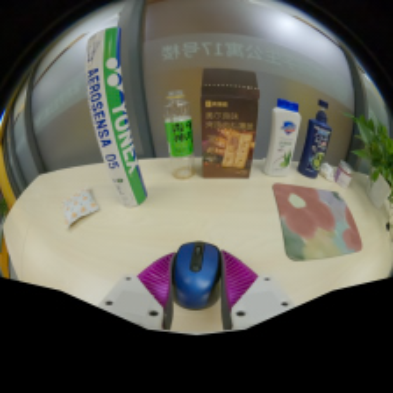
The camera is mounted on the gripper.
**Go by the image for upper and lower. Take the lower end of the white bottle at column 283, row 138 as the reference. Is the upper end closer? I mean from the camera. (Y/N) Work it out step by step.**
Ends: upper column 288, row 101; lower column 274, row 176
Axis, lower to upper (right, down, forward): (-0.03, -0.76, -0.64)
Result: Y

